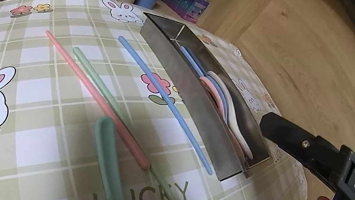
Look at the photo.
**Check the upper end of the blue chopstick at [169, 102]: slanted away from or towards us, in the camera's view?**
Away

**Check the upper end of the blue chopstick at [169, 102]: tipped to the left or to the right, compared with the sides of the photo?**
Left

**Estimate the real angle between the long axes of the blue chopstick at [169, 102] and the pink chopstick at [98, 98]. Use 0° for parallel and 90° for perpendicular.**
8 deg

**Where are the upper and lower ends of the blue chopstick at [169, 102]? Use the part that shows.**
[118, 36] and [211, 175]

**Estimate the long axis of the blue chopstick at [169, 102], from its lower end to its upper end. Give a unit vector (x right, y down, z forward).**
x=-0.53, y=-0.79, z=0.32

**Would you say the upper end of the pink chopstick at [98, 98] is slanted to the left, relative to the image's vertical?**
Yes

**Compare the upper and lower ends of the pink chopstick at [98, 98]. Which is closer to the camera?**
Lower

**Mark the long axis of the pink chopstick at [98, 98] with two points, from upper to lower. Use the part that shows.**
[46, 31] and [149, 168]

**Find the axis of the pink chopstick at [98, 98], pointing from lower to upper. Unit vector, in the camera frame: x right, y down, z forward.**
x=-0.62, y=-0.75, z=0.22

